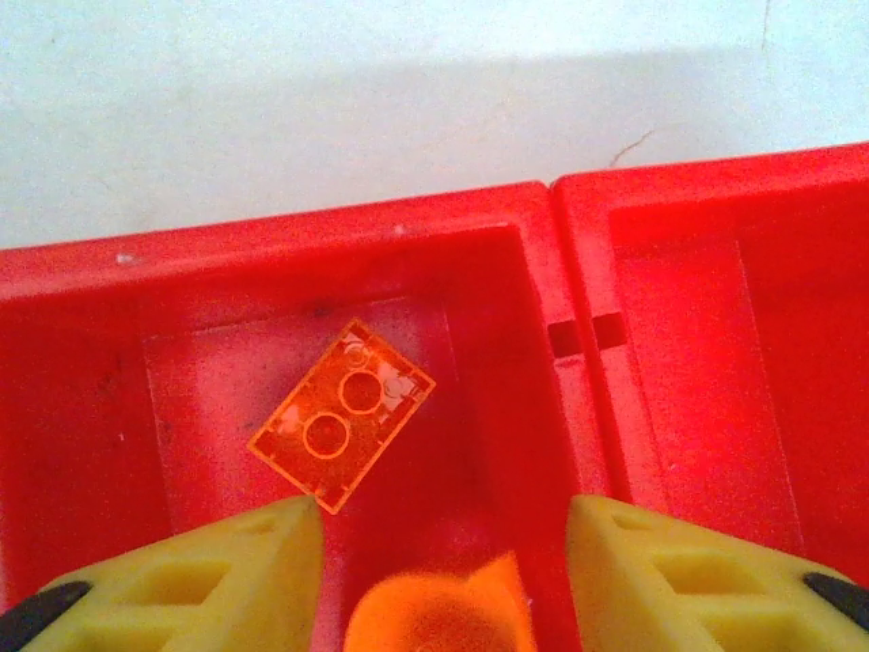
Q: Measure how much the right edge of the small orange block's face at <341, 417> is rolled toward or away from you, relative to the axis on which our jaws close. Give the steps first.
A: Normal (right, down, forward): x=0.15, y=-0.08, z=-0.99
Line between the fingertips: x=1.00, y=-0.02, z=-0.02
Result: Away by 9°
